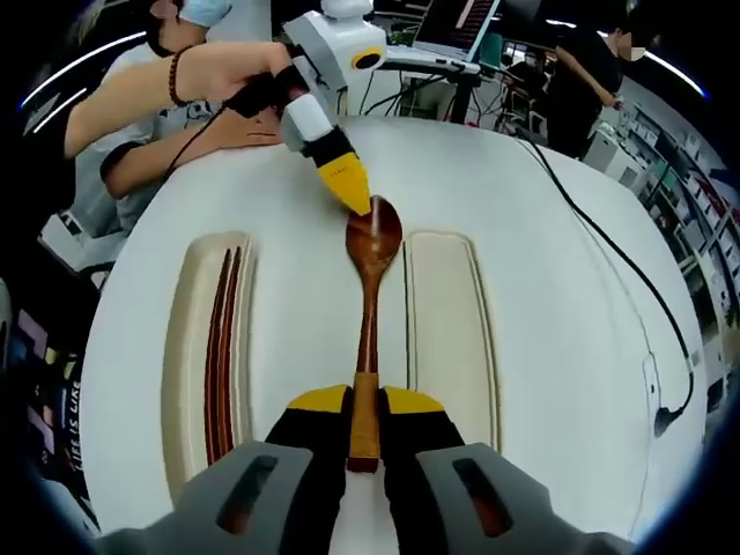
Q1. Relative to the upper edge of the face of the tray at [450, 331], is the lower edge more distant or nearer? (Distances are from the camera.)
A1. Nearer

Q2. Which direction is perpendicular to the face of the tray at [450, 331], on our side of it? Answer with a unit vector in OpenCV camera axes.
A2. (0.05, -0.55, -0.83)

